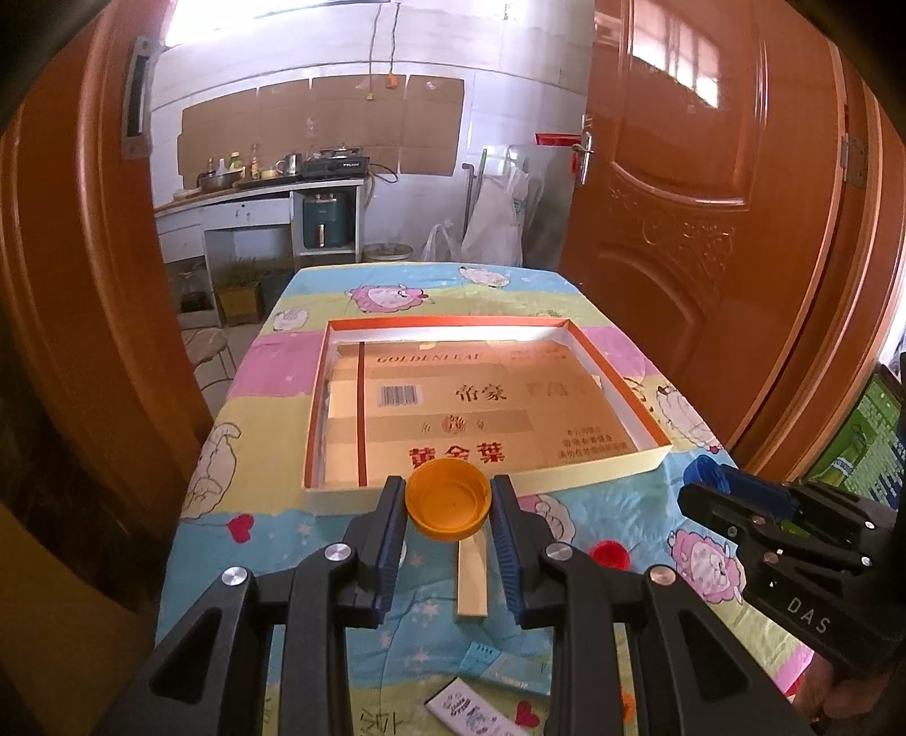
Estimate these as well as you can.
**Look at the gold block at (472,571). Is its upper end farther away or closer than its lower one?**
Farther away

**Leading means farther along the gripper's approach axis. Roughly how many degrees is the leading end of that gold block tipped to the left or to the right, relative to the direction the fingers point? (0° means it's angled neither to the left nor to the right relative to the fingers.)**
Right by 3°

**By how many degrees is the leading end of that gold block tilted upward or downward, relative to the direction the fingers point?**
Up by 25°

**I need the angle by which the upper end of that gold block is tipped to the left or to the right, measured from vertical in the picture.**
0°

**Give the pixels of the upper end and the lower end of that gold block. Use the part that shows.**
(472,525) and (472,617)

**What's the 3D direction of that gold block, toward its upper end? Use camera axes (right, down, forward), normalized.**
x=0.03, y=-0.58, z=0.81

